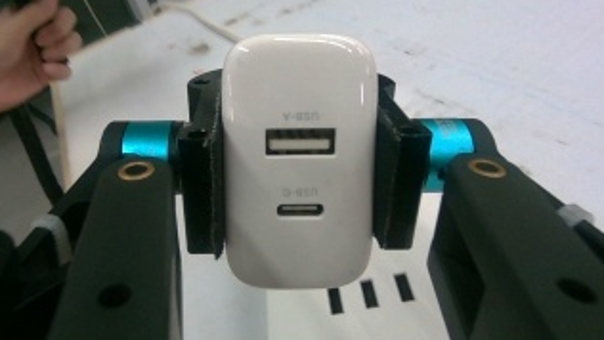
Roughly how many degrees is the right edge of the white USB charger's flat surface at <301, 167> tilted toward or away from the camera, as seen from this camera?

4° away from the camera

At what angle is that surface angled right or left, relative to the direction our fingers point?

3° left

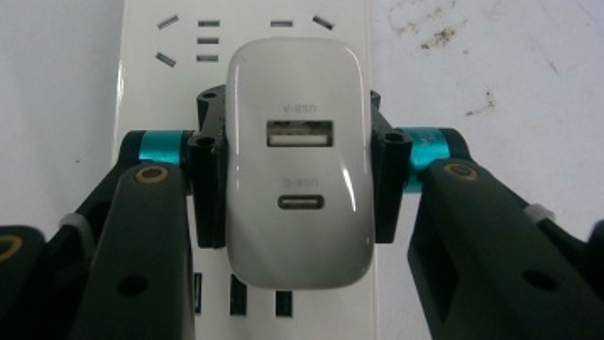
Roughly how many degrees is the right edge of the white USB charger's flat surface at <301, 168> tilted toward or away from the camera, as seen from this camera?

6° away from the camera

